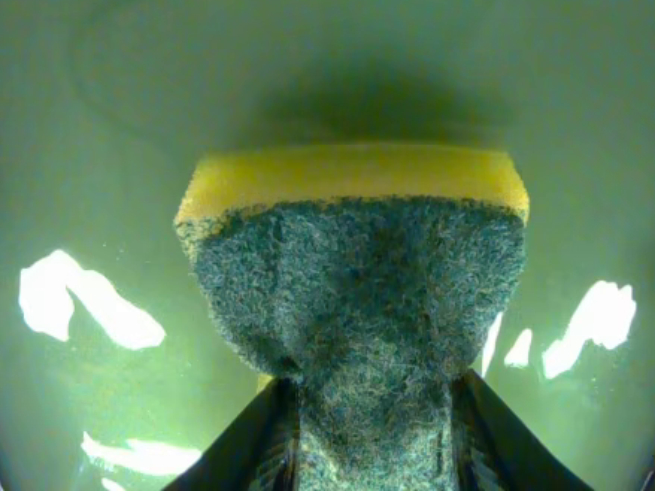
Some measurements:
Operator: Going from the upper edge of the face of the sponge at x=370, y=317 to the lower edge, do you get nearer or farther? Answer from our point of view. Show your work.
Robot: Normal (right, down, forward): (-0.08, 0.46, -0.89)
Result: Farther.
